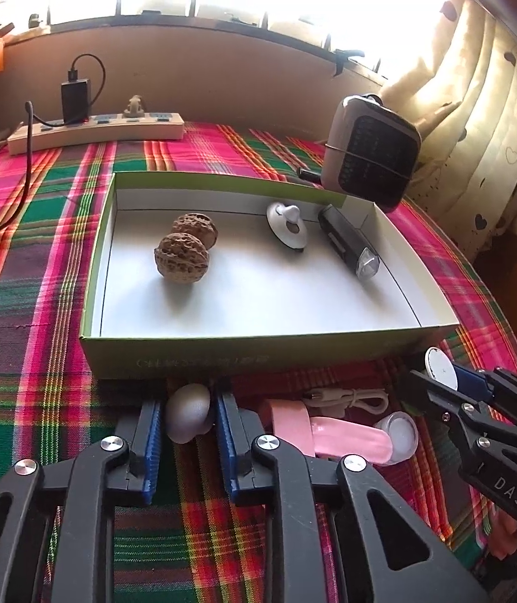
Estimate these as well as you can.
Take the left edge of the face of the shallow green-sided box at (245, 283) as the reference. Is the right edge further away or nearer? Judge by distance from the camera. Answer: Further away
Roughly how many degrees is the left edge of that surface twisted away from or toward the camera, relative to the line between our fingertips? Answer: Toward the camera by 5°
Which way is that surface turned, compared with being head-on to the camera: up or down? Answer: Up
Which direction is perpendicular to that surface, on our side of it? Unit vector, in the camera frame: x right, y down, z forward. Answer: [0.30, -0.63, -0.72]
